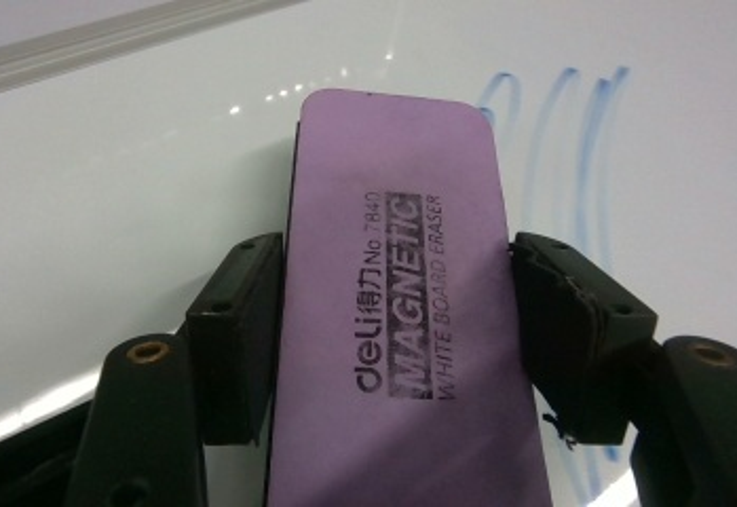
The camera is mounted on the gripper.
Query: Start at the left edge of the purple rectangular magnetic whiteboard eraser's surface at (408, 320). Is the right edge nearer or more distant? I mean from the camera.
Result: More distant.
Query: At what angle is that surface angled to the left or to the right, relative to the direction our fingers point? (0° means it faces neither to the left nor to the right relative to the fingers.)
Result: 9 degrees right.
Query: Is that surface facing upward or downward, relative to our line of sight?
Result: Up.
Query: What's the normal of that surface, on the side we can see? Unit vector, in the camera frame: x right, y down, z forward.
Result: [0.14, -0.43, -0.89]
